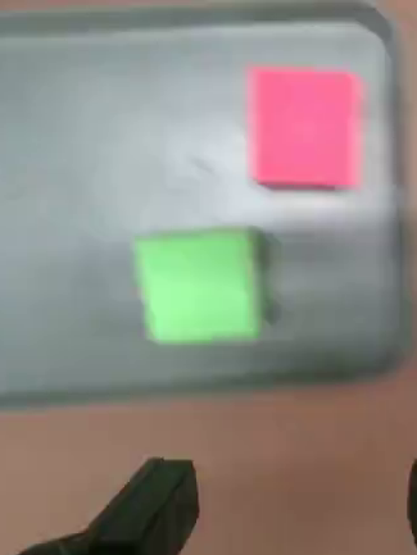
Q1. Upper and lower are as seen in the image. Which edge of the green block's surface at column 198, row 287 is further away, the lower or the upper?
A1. the lower edge

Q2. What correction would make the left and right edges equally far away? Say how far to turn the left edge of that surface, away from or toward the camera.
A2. turn it toward the camera by 13°

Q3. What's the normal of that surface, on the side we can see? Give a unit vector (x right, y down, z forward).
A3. [-0.21, 0.17, -0.96]

